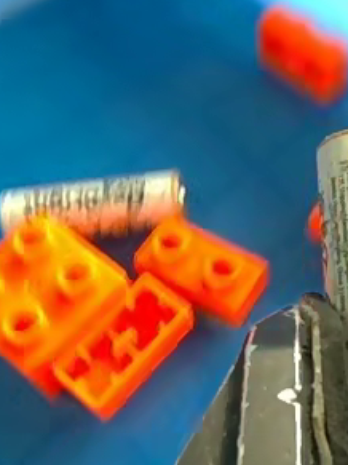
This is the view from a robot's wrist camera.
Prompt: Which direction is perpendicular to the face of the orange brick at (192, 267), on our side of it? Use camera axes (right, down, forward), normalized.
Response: x=-0.16, y=-0.47, z=-0.87

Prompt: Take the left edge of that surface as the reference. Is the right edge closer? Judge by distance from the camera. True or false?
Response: true

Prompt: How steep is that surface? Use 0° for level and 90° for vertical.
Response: 4°

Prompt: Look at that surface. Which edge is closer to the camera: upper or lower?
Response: lower

